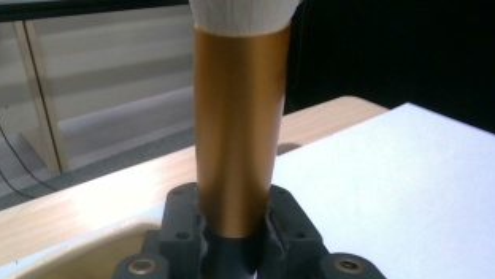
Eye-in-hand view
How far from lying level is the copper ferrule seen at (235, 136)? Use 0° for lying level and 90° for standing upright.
85°
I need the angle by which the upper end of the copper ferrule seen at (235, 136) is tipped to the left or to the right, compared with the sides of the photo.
to the right by 6°
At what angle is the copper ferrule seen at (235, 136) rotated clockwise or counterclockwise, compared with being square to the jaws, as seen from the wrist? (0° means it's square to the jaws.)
clockwise by 2°
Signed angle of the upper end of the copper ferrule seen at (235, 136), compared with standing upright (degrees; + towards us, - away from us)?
-4
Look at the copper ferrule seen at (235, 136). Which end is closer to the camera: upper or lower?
the upper end
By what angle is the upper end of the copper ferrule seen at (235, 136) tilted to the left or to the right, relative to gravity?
to the right by 3°
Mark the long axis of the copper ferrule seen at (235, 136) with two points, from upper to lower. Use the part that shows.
(248, 25) and (224, 236)
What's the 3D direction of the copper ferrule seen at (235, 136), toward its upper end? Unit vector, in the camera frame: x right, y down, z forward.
(0.11, -0.92, -0.38)
